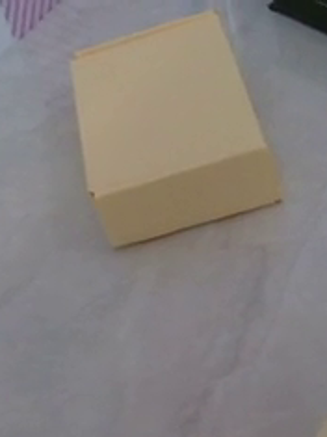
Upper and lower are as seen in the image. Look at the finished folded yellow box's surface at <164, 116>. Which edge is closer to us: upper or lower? the lower edge
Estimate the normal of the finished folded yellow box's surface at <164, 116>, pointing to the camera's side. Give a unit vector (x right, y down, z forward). [-0.22, -0.72, -0.65]
